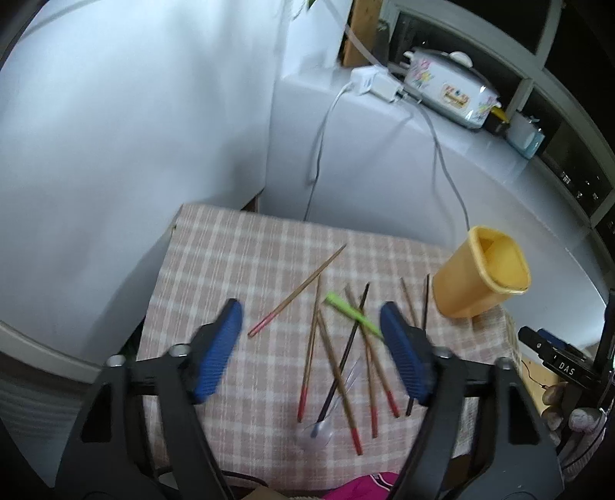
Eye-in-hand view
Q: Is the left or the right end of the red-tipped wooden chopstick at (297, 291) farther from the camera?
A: right
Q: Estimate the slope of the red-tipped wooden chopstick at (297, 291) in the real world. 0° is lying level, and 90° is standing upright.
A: 1 deg
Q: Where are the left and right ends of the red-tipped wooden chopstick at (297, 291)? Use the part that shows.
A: (248, 336) and (345, 244)
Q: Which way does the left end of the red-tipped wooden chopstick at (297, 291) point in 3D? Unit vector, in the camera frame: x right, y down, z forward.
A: x=-0.65, y=0.56, z=-0.52
